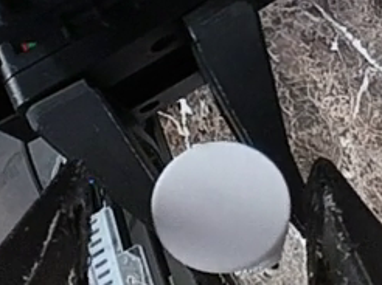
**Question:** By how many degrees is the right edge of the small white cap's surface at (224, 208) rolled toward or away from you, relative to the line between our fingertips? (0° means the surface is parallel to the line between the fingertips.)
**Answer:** toward by 8 degrees

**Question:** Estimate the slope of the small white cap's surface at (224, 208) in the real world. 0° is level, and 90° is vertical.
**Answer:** 32 degrees

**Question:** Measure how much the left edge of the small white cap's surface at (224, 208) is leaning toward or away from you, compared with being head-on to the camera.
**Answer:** away by 5 degrees

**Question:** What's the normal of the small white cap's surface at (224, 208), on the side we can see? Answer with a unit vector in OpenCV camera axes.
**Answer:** [-0.15, -0.08, -0.99]

